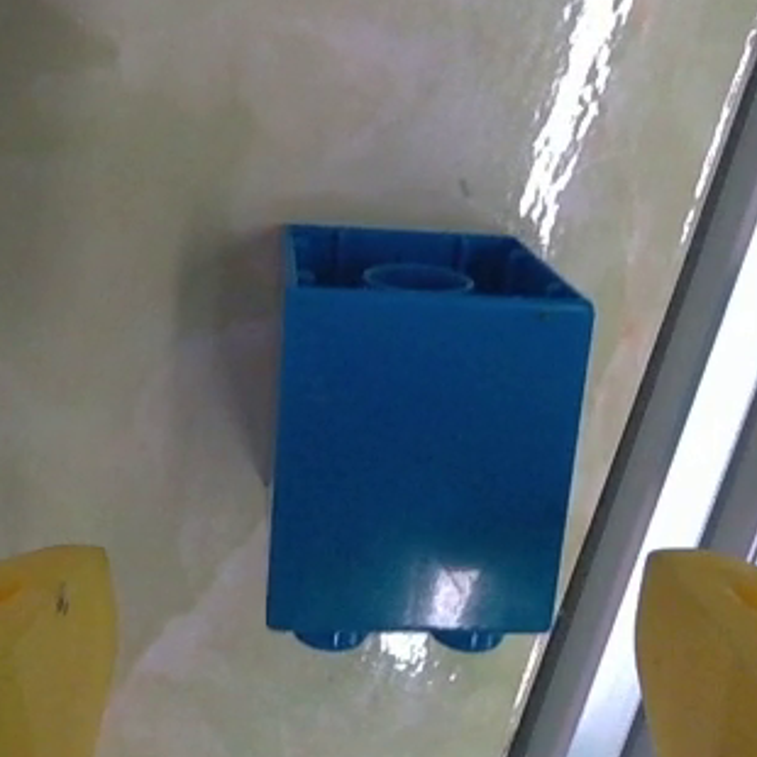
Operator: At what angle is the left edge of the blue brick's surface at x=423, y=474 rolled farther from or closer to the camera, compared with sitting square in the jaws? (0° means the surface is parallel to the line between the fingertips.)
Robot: 8 degrees closer
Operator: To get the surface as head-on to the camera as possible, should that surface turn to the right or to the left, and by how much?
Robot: Turn it 12 degrees left
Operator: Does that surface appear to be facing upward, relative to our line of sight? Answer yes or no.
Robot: No
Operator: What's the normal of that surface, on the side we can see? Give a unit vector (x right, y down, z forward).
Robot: [0.14, 0.32, -0.94]
